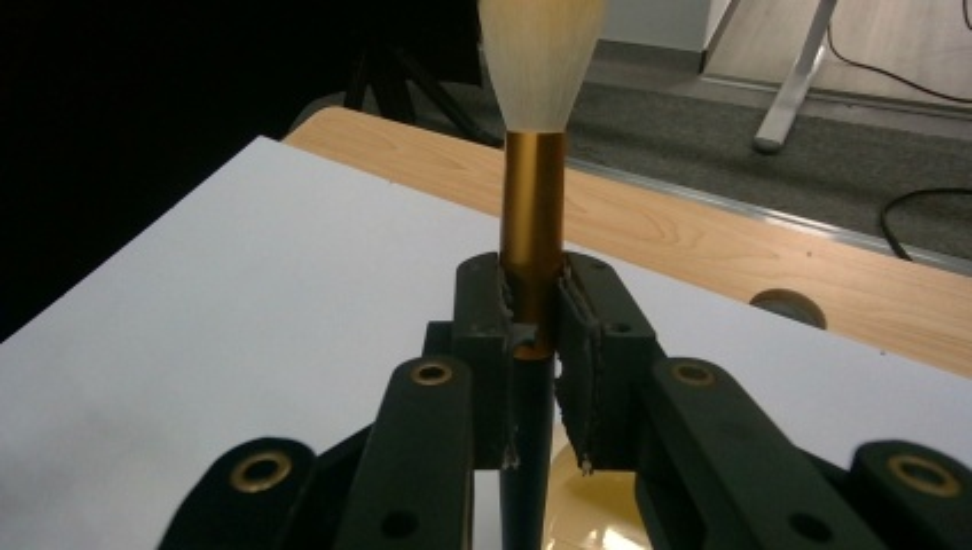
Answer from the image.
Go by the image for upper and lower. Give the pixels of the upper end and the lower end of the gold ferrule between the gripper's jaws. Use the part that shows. (532, 133) and (535, 358)
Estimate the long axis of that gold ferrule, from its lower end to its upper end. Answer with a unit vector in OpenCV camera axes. (-0.03, -0.97, -0.23)
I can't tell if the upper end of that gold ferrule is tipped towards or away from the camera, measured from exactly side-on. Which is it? towards the camera
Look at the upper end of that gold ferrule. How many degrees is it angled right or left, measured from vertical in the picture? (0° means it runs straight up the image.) left by 1°
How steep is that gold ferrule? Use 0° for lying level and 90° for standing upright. 50°
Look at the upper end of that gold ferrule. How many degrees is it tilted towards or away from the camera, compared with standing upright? away from the camera by 39°
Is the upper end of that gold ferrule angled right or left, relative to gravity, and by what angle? right by 9°
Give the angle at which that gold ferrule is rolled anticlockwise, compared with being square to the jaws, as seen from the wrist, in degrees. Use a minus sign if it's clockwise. 2
